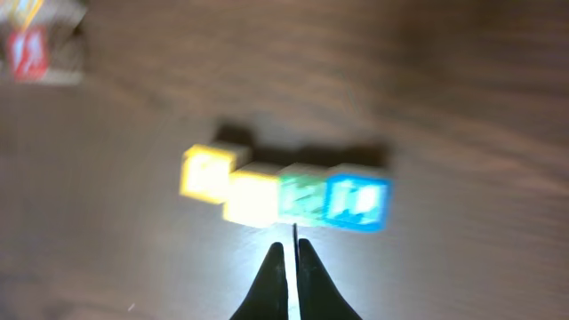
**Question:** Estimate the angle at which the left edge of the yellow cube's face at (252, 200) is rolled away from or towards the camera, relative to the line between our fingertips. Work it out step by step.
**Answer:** Normal (right, down, forward): x=-0.23, y=0.15, z=-0.96
Line between the fingertips: x=1.00, y=0.01, z=0.00
Result: away by 13°

